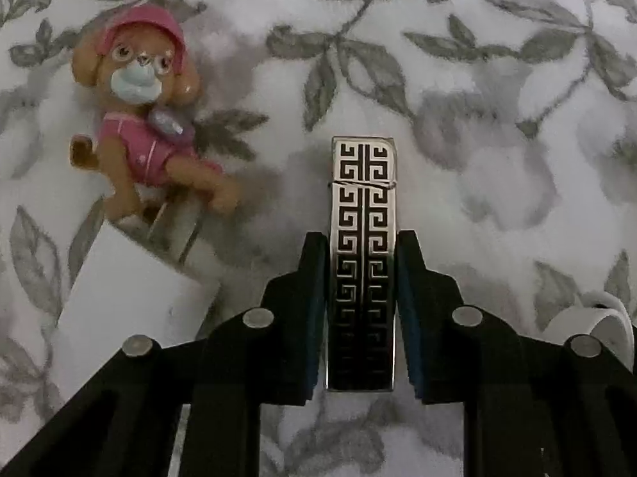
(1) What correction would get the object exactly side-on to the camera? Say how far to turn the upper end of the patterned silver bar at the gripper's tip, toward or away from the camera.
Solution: 0 deg
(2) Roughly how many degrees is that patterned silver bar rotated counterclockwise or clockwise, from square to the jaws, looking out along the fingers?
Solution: 1 deg clockwise
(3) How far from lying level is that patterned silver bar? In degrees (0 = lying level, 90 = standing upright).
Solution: 1 deg
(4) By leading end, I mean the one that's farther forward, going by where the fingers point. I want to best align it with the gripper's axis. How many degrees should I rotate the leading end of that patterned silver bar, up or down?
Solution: Turn it 57 deg down
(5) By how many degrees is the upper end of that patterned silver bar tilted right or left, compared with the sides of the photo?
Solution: 1 deg right
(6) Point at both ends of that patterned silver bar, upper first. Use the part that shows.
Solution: column 364, row 137 and column 360, row 391
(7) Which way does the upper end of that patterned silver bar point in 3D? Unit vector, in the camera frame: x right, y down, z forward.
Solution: (0.03, -1.00, 0.06)
